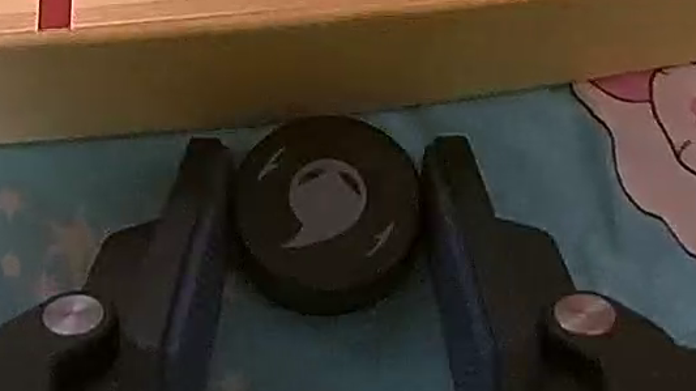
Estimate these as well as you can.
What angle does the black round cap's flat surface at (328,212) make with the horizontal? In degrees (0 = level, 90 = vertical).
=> 5°
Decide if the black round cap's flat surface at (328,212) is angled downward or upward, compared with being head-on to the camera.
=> up
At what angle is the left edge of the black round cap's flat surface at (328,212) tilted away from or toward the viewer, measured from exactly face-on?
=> 1° away
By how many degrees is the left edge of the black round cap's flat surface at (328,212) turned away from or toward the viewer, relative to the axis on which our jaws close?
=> 2° away
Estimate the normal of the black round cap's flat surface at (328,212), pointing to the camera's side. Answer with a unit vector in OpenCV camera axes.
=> [0.01, -0.30, -0.95]
